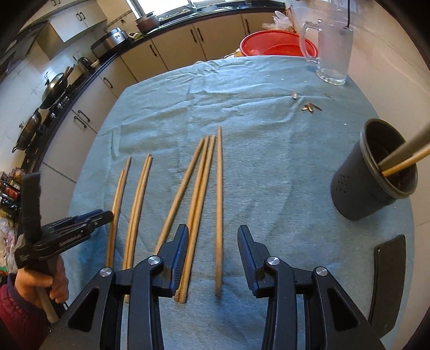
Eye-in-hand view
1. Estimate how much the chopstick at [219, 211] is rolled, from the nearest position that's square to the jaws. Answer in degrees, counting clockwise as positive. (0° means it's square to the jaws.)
2
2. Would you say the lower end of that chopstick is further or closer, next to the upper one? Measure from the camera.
Closer.
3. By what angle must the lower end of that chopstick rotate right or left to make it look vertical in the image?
0 deg.
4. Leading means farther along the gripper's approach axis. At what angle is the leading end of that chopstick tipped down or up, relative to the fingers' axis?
51 deg up.
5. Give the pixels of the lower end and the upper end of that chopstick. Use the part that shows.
[218, 296] and [219, 126]
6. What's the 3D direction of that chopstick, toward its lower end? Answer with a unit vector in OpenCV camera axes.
(-0.01, 0.88, -0.47)
